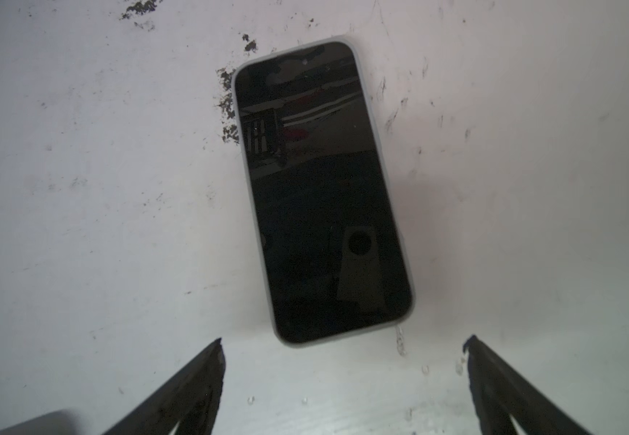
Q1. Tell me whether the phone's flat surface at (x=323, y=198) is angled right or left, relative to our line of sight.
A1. Left

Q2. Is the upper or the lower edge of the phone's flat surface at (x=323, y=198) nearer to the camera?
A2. Lower

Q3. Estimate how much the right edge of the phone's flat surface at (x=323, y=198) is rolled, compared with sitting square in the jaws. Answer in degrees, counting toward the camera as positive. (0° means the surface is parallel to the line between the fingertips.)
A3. 3

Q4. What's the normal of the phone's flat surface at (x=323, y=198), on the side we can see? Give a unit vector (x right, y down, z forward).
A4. (-0.19, -0.11, -0.98)

